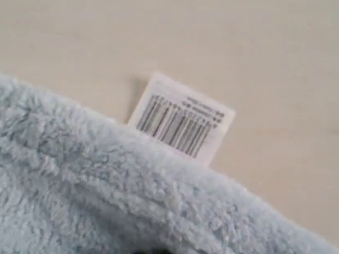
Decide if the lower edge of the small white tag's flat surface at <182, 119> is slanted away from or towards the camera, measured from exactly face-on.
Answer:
Towards.
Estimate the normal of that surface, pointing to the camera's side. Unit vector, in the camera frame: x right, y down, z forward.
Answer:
(-0.03, -0.15, -0.99)
